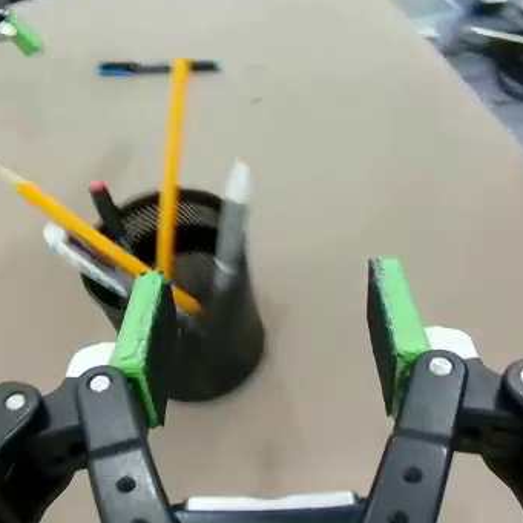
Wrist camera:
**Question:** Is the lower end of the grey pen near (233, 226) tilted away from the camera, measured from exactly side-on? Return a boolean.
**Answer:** True

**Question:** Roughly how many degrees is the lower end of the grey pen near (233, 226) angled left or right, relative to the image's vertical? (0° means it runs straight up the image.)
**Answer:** Left by 7 degrees.

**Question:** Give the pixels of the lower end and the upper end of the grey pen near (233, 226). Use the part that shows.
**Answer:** (224, 291) and (242, 161)

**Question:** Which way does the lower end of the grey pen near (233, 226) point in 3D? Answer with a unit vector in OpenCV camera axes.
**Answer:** [-0.14, 0.89, 0.44]

